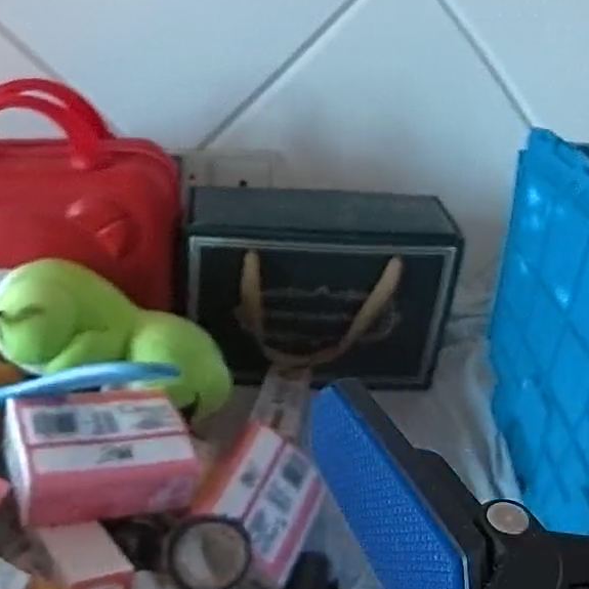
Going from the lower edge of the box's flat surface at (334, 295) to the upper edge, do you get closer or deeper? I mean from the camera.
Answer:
closer
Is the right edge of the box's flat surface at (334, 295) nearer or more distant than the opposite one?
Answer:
more distant
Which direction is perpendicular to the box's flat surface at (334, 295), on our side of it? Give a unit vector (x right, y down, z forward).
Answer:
(0.09, 0.48, -0.88)
